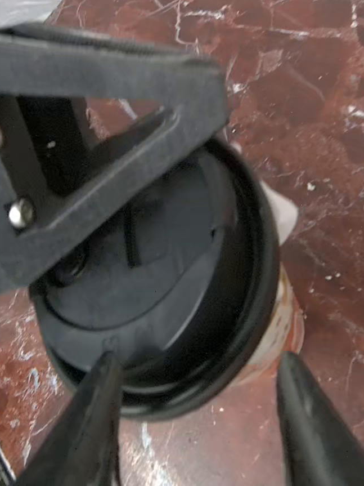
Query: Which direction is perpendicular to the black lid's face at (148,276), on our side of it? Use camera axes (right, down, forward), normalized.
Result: [-0.43, -0.29, -0.86]
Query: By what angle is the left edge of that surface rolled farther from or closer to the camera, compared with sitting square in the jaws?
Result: farther from the camera by 23°
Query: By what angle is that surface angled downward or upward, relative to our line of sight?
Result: upward by 15°
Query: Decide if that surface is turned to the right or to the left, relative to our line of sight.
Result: to the left
